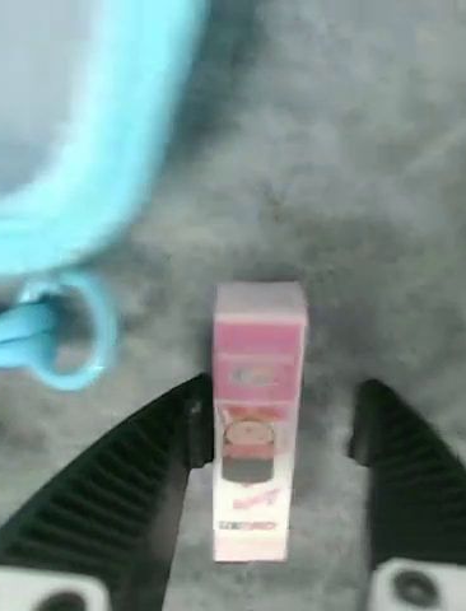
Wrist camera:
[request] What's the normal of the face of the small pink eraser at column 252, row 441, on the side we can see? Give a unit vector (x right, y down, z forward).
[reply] [-0.06, 0.49, -0.87]
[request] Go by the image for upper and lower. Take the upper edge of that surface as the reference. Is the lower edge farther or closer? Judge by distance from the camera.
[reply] farther
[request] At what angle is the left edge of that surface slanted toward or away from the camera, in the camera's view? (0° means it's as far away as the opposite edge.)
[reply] away by 2°
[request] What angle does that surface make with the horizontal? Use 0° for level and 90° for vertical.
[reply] 5°
